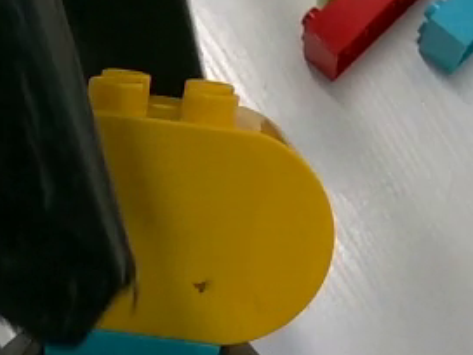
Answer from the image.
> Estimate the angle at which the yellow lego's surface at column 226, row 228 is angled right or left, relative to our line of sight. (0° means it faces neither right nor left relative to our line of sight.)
Right by 2°
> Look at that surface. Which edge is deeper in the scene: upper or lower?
The lower edge
